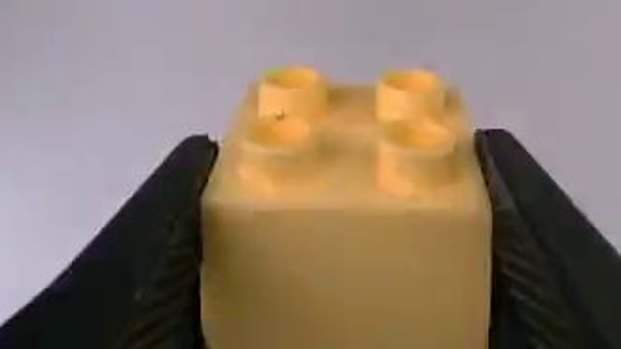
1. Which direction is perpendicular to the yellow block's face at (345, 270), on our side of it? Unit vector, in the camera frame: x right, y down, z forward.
(-0.08, 0.50, -0.86)
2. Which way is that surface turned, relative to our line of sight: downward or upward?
down
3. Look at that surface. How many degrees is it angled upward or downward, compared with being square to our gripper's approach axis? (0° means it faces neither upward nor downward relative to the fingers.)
up by 16°
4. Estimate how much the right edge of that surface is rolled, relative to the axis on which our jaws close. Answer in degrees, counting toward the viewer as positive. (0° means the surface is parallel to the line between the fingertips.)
2
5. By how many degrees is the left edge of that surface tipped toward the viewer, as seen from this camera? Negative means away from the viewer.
-3
